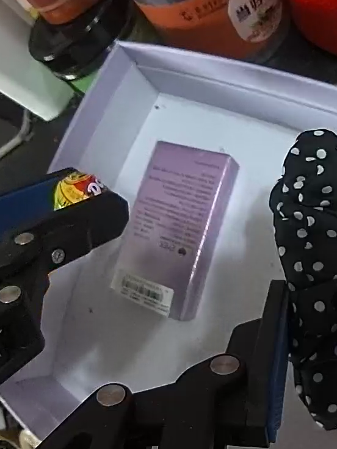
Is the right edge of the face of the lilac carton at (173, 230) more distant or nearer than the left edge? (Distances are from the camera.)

Nearer

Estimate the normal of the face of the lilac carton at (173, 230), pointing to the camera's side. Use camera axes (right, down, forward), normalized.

x=-0.50, y=-0.18, z=-0.85

